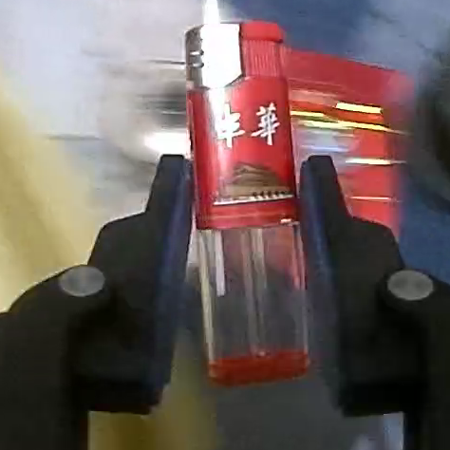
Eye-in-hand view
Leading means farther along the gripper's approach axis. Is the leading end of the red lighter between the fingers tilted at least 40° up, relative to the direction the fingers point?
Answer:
yes
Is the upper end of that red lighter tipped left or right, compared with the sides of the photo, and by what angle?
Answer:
5° left
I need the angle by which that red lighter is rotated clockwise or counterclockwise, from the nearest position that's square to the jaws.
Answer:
6° counterclockwise
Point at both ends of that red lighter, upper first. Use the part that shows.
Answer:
(x=231, y=22) and (x=261, y=382)
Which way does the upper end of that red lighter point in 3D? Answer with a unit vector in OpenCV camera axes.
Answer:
(-0.08, -1.00, -0.02)
